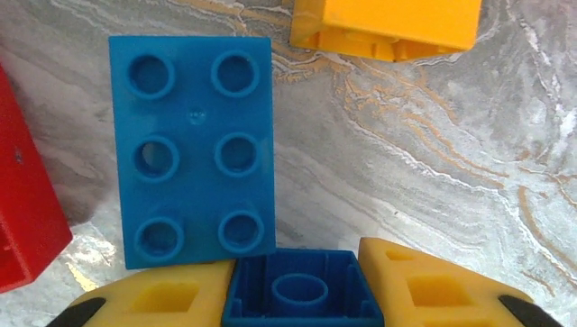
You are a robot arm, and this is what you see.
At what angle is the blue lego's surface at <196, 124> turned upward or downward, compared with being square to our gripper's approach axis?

upward by 20°

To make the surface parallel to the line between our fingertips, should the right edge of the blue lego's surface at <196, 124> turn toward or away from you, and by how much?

turn it toward me by 13°

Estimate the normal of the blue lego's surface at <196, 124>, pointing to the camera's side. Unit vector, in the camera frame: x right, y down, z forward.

x=0.19, y=0.19, z=-0.96

